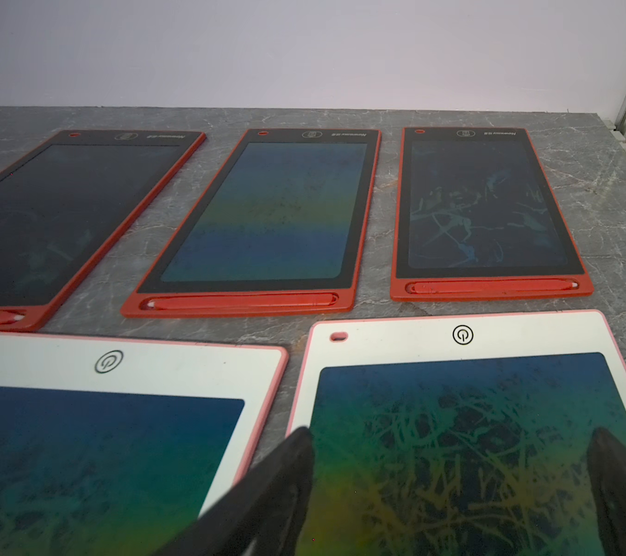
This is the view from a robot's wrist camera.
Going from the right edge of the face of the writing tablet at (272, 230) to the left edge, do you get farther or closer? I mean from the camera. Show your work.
Normal (right, down, forward): (-0.28, -0.64, -0.71)
Result: farther
